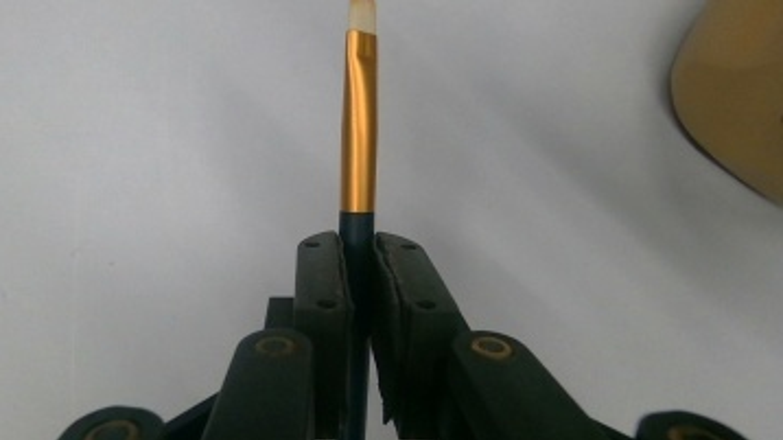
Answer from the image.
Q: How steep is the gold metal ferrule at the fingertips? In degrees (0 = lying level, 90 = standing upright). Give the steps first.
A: Ends: lower <358, 211>; upper <360, 31>
Axis, upper to lower (right, down, forward): x=-0.02, y=1.00, z=0.03
Up: x=0.11, y=-0.08, z=-0.99
Result: 7°
